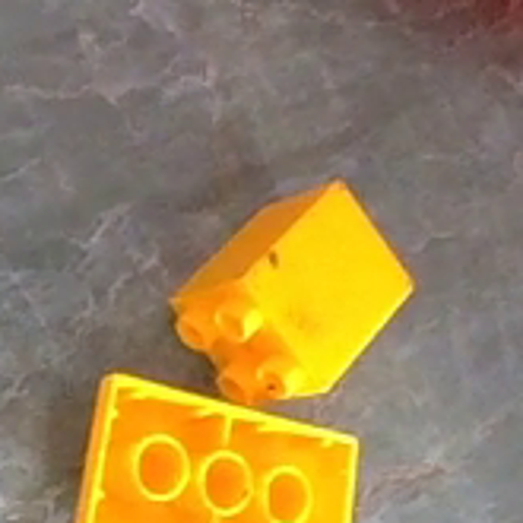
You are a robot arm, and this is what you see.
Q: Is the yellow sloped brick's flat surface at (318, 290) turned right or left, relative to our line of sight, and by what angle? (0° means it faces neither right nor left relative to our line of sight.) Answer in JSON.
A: {"direction": "right", "degrees": 36}
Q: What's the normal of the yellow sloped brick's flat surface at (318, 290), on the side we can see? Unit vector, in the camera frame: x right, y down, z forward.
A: [0.55, -0.18, -0.81]
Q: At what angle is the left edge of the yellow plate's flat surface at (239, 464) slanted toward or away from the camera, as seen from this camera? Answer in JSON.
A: {"direction": "toward", "degrees": 31}
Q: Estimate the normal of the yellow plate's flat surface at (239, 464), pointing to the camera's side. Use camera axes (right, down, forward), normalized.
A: [0.53, -0.21, -0.82]
